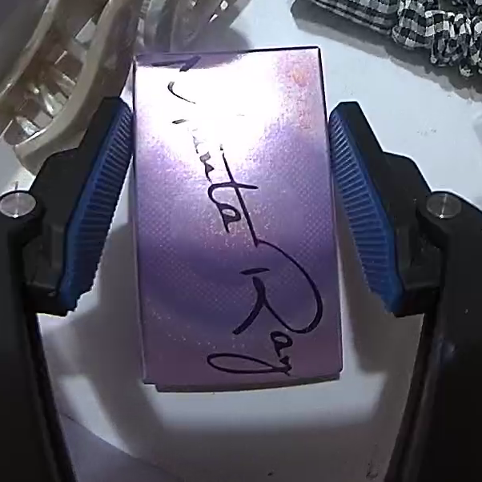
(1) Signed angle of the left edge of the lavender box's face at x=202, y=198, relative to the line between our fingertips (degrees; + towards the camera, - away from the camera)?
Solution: -4
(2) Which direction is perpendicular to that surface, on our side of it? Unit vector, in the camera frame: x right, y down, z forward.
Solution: x=-0.02, y=0.12, z=-0.99
